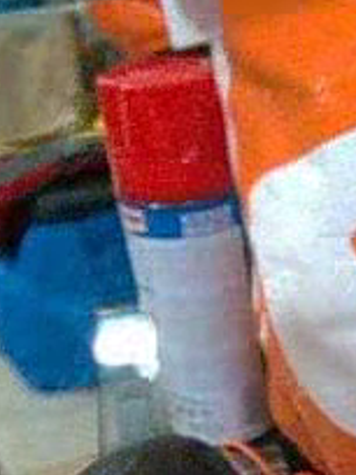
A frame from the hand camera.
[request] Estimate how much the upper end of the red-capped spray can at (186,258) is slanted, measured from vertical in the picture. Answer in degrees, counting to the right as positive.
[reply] -10
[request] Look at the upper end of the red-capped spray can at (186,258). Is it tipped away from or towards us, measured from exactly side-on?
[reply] towards us
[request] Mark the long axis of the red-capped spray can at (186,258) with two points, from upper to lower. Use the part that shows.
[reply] (151,57) and (219,444)
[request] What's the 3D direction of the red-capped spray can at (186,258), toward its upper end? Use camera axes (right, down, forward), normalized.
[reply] (-0.14, -0.93, -0.35)
